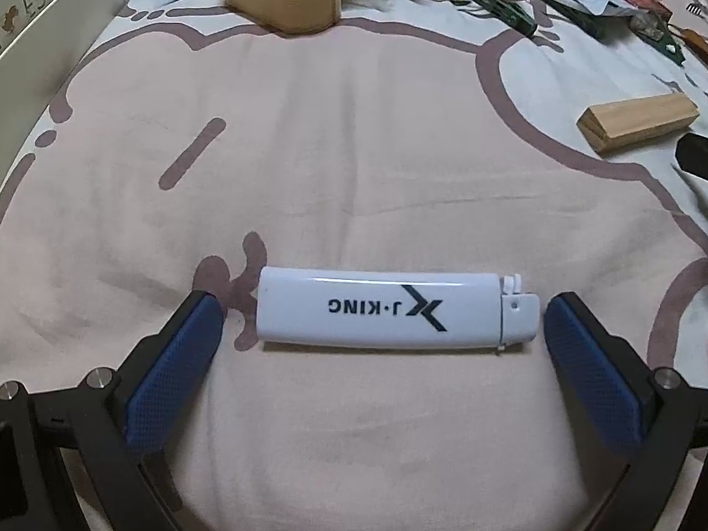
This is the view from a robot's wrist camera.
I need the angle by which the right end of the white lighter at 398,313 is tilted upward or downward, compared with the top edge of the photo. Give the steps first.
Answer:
Ends: right 539,312; left 256,302
Result: Down by 2°
